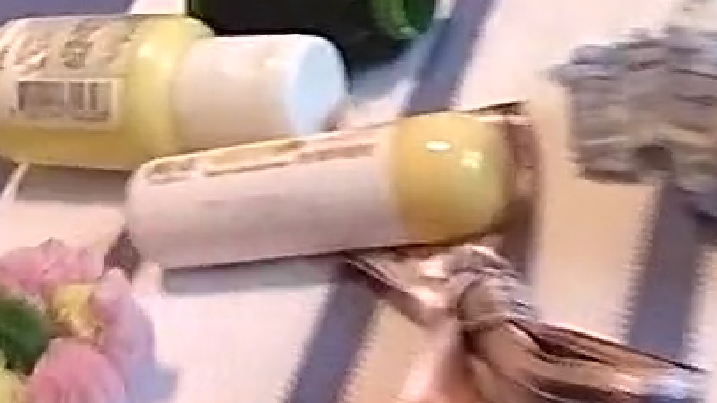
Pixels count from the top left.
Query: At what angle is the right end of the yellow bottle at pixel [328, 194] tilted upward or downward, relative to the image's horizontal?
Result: up by 7°
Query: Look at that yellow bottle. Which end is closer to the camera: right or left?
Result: right
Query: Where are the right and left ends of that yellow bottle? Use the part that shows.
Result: [532, 170] and [126, 220]
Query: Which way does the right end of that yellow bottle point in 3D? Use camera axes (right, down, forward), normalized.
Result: (0.92, -0.11, -0.37)
